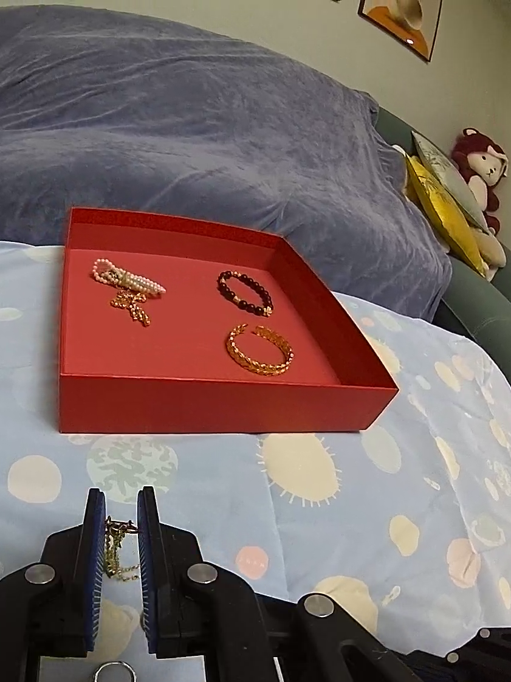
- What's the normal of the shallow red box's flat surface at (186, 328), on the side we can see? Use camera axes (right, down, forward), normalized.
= (0.37, -0.74, -0.56)
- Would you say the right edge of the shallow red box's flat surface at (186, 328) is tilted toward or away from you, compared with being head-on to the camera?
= away
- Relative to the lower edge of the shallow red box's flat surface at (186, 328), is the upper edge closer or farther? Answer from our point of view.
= farther
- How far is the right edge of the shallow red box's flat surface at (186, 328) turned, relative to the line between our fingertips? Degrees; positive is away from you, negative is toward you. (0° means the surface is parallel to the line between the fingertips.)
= 7
